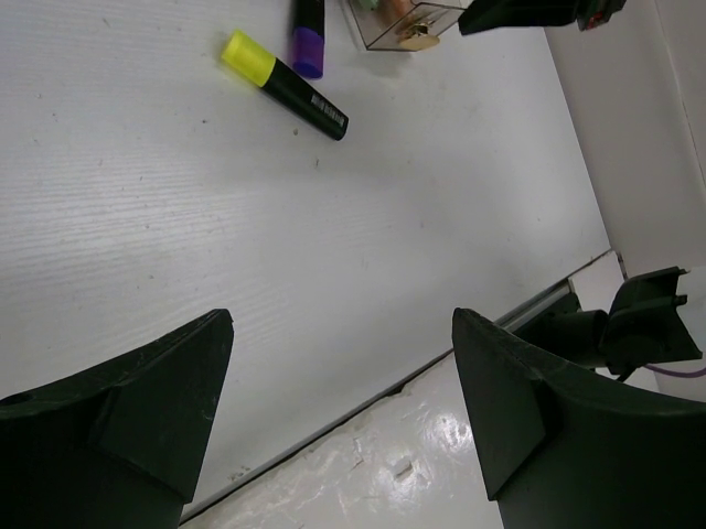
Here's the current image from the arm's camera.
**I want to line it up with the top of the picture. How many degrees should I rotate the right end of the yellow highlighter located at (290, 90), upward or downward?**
Turn it 36 deg up.

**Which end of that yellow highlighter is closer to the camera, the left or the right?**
Left.

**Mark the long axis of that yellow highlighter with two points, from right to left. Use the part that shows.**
(346, 131) and (227, 44)

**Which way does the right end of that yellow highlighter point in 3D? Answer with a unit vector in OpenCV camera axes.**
x=0.72, y=0.35, z=0.60

